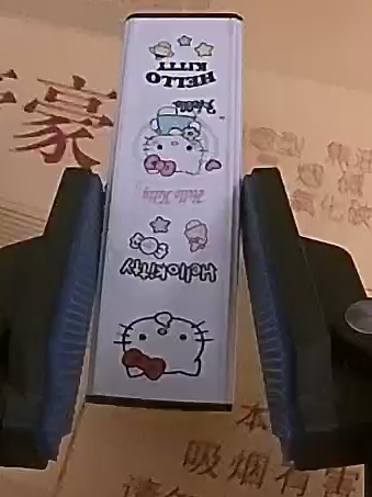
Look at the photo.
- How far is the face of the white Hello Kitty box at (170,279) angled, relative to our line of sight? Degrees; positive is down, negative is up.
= -10
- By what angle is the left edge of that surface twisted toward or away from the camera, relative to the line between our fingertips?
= Away from the camera by 3°
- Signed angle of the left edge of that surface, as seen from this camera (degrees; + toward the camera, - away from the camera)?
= -4
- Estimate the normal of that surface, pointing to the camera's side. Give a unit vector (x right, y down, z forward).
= x=-0.04, y=-0.22, z=-0.98
